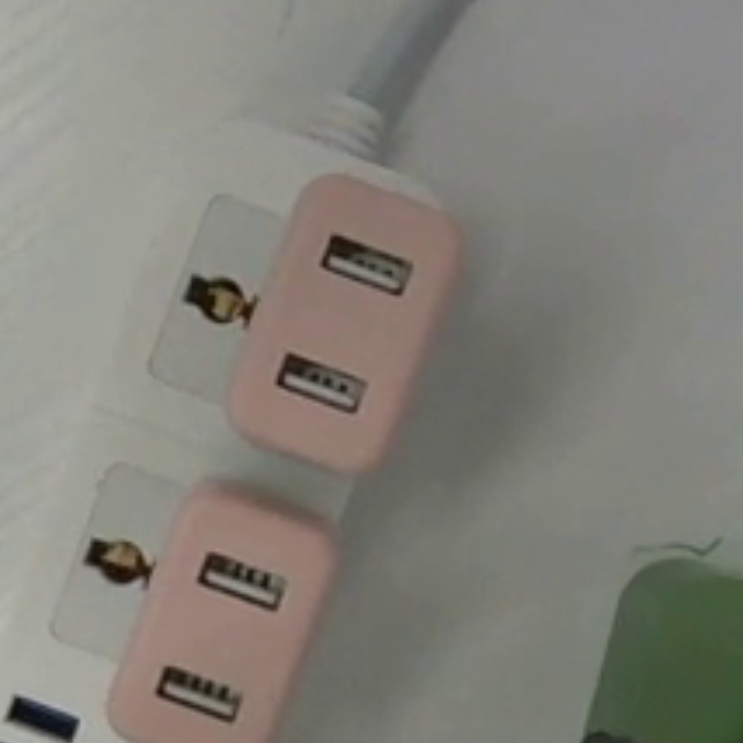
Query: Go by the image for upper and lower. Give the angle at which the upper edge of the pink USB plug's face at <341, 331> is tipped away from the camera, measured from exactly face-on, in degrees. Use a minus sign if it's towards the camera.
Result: 4
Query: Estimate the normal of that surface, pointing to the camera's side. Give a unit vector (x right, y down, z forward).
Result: [0.03, -0.05, -1.00]
